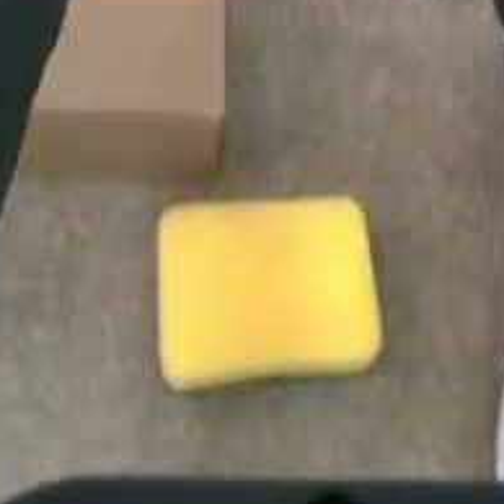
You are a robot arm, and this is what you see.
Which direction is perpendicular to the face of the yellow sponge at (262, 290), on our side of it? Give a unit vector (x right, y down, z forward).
x=0.11, y=-0.31, z=-0.94
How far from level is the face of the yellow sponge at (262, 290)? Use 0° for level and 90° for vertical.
84 degrees
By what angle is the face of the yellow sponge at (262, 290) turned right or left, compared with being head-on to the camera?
8 degrees right
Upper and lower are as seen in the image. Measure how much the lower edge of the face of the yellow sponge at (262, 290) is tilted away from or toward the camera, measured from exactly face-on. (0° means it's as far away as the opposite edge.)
16 degrees toward the camera
